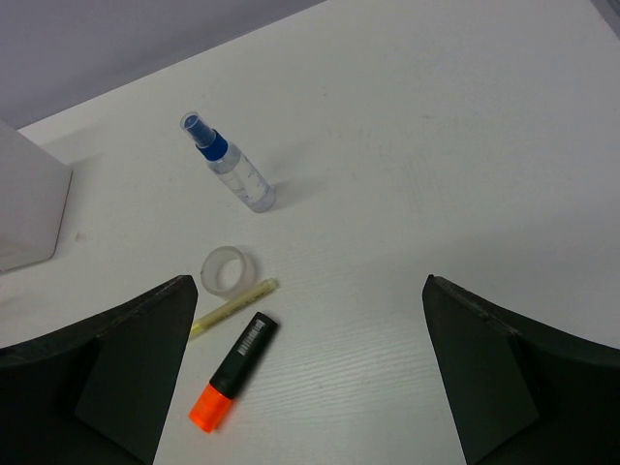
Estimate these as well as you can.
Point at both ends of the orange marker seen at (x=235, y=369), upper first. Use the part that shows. (x=270, y=318) and (x=197, y=426)
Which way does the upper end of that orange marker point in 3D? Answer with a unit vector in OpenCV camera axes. [0.55, -0.80, 0.21]
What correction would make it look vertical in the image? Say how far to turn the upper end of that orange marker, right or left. Turn it left by 34 deg.
